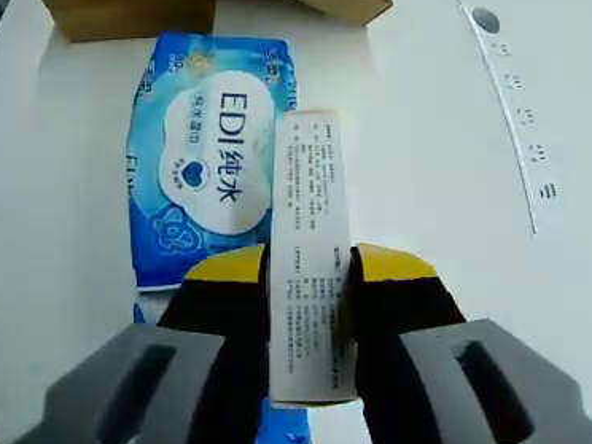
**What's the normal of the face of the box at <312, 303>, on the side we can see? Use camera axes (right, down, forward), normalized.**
x=-0.03, y=-0.28, z=-0.96

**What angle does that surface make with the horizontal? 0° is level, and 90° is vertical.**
12 degrees

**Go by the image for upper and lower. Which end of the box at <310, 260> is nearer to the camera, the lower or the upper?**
Lower

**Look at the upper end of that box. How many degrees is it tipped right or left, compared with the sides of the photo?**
1 degree left

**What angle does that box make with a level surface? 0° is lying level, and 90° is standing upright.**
9 degrees

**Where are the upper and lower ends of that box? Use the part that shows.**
<307, 111> and <313, 405>

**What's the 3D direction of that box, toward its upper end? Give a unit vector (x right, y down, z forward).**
x=0.00, y=-0.97, z=0.26

